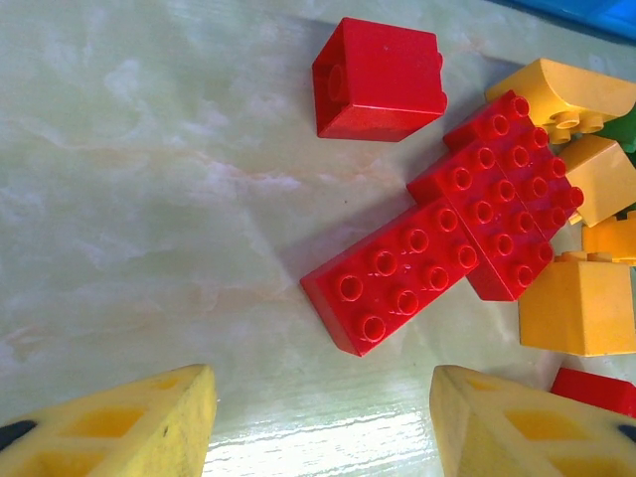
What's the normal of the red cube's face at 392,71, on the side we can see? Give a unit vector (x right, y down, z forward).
(0.34, -0.09, -0.93)
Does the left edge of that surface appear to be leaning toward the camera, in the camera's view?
yes
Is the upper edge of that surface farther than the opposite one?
yes
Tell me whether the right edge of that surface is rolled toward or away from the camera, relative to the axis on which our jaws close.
away
